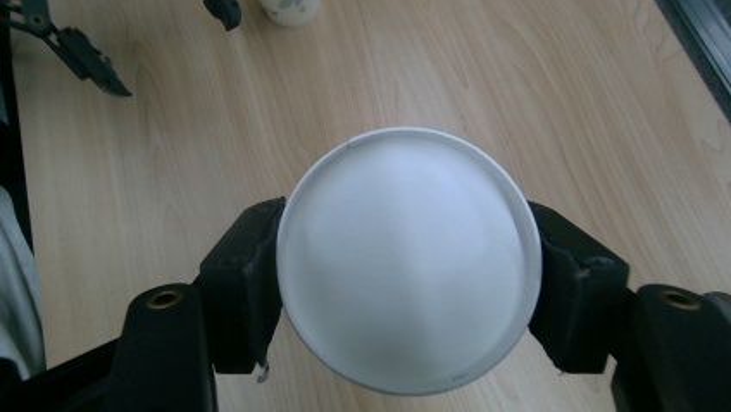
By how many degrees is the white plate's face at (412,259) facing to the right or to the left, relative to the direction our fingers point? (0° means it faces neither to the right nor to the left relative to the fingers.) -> 5 degrees left
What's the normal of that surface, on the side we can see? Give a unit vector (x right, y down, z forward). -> (-0.06, -0.16, -0.99)
